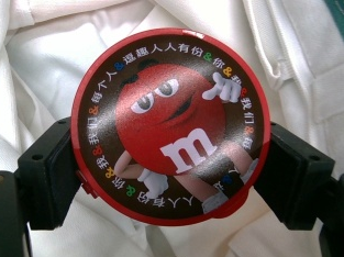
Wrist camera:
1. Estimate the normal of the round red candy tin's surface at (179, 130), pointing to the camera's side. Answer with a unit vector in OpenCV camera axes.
x=0.10, y=-0.04, z=-0.99
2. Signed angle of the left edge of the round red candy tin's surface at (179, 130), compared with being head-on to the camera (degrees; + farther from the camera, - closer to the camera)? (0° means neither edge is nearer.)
-7
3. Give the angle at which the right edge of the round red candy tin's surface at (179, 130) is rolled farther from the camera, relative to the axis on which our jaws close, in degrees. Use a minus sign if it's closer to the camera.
0
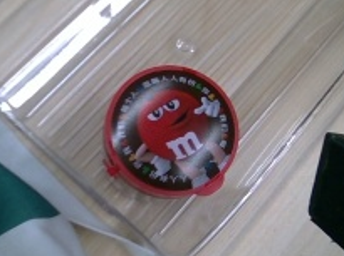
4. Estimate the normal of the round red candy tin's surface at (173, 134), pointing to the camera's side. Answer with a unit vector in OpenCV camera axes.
x=0.15, y=-0.35, z=-0.93
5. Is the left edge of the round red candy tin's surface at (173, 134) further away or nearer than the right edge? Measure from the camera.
Nearer
